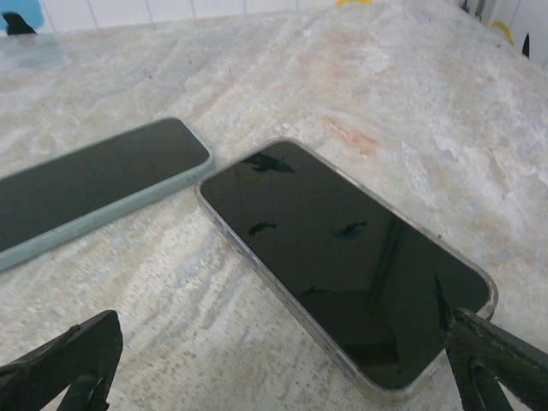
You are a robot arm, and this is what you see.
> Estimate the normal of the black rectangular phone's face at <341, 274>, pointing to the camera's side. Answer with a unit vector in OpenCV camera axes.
x=-0.08, y=-0.68, z=-0.73
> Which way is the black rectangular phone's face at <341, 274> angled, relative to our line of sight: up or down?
up
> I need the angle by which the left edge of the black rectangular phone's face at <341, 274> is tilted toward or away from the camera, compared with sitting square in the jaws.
away by 3 deg
